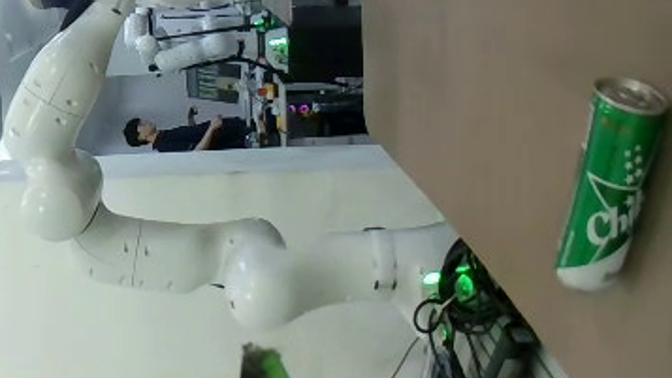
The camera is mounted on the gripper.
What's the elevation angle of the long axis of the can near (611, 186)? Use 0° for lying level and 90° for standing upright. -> 4°
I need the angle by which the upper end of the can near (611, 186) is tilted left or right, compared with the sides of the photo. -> 15° right
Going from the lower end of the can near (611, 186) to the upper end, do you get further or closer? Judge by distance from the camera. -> Closer
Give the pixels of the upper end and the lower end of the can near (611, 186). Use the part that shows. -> (635, 80) and (578, 290)
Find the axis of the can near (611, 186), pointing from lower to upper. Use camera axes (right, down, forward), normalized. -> (0.11, -0.89, -0.44)
